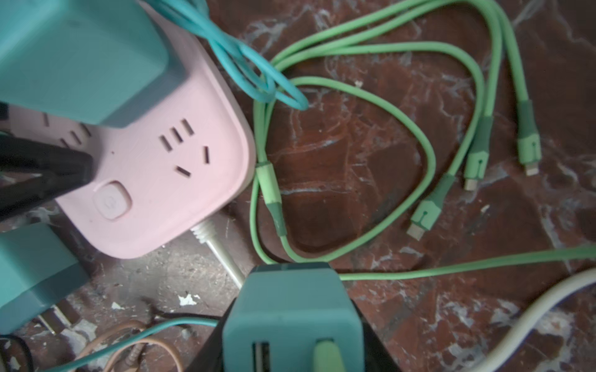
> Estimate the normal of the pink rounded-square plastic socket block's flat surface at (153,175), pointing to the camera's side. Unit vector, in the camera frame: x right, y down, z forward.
x=0.02, y=0.14, z=-0.99
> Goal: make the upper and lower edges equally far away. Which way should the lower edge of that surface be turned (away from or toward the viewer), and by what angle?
Turn it toward the viewer by 7 degrees.
